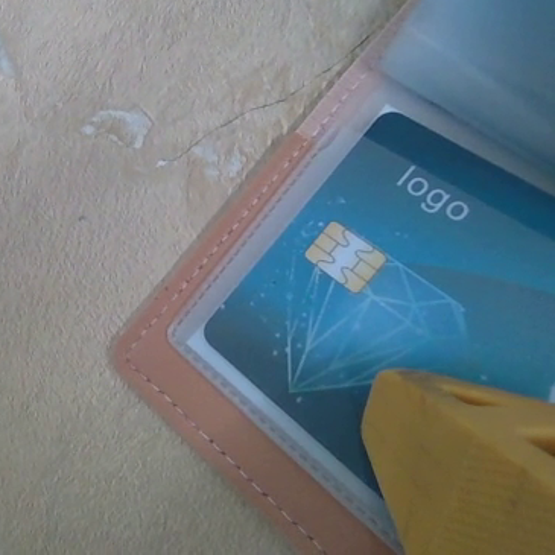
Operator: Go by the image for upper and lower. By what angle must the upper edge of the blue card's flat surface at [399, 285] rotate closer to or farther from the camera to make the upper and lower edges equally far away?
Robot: Turn it 8 degrees closer to the camera
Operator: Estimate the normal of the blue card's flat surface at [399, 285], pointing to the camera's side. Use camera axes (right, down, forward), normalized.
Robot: (-0.10, -0.14, -0.99)
